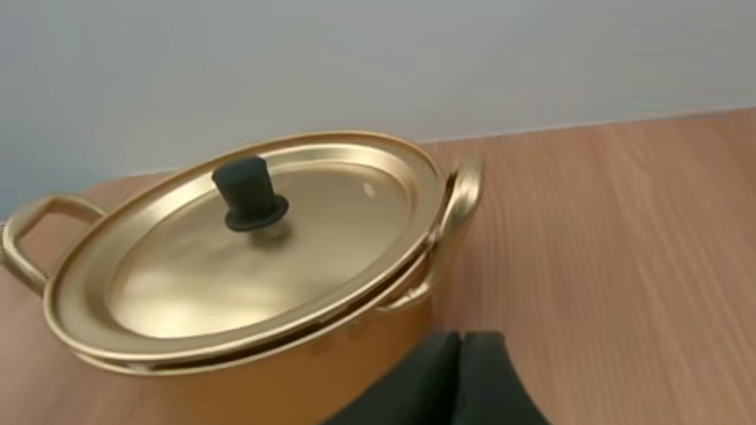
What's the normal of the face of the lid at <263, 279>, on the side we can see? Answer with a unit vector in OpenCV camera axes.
x=-0.25, y=-0.84, z=-0.49

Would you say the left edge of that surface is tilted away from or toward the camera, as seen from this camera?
away

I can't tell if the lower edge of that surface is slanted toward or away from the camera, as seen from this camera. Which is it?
toward

